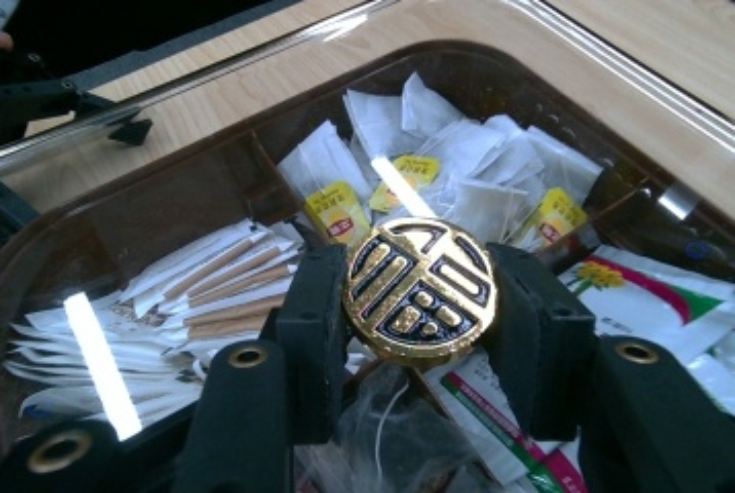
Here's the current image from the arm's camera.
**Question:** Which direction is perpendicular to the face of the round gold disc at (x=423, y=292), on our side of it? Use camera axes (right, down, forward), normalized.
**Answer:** [-0.10, -0.53, -0.84]

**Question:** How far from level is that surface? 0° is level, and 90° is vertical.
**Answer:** 1°.

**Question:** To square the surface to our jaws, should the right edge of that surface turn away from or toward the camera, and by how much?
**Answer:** Turn it 5° away from the camera.

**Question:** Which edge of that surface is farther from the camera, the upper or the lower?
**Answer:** Upper.

